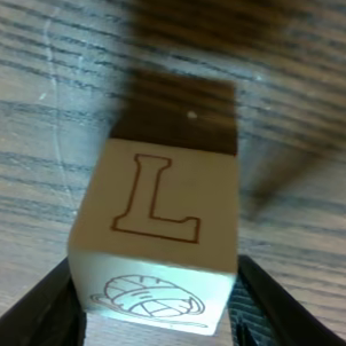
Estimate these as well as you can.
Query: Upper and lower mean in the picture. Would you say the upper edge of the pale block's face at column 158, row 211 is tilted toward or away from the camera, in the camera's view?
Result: Away from the camera.
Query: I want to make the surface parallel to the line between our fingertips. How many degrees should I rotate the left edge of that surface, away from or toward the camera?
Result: Turn it away from the camera by 1 degree.
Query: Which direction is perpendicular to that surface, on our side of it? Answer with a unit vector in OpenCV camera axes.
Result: [0.05, -0.59, -0.81]
